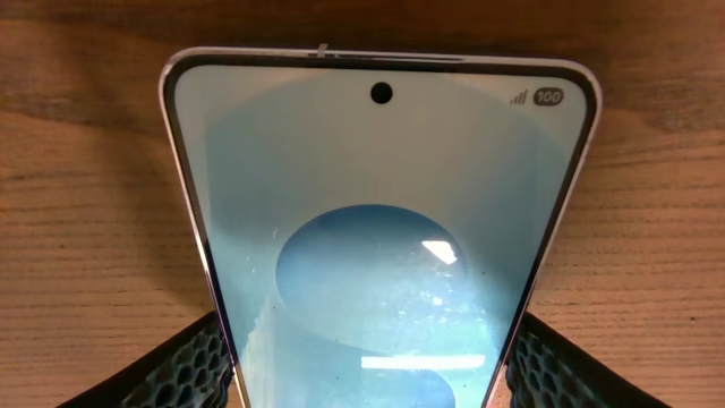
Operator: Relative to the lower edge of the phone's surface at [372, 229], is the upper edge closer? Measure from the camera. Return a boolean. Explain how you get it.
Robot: Normal (right, down, forward): x=-0.02, y=0.52, z=-0.85
Result: true
